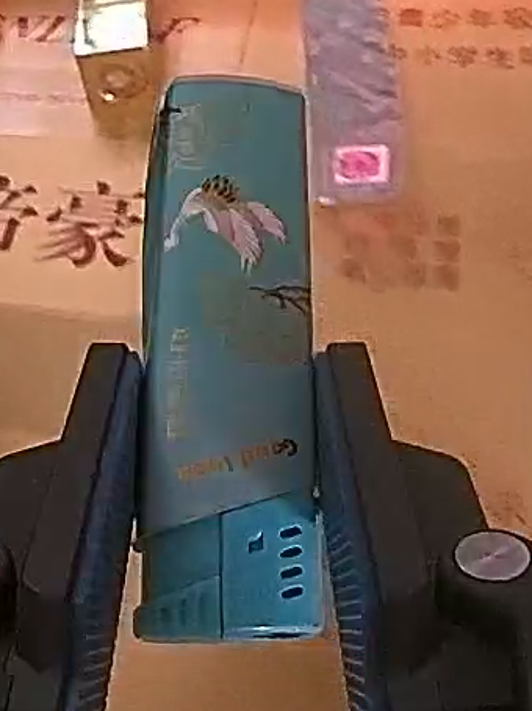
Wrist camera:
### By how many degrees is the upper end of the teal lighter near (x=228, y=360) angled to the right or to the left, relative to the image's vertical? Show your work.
Ends: upper (x=223, y=77); lower (x=233, y=641)
Result: 1 degree to the left.

